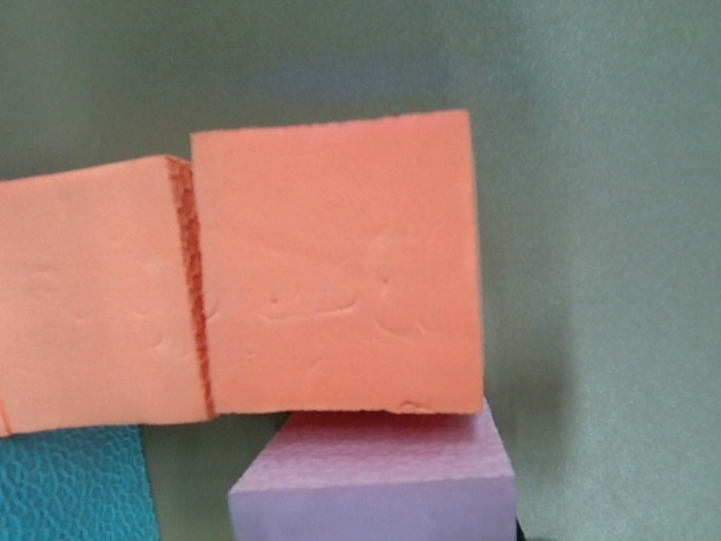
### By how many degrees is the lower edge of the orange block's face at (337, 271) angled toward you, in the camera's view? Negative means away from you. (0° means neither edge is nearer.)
-1

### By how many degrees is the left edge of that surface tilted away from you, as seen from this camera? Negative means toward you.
16

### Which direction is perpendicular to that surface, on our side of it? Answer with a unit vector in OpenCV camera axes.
x=-0.23, y=0.01, z=-0.97

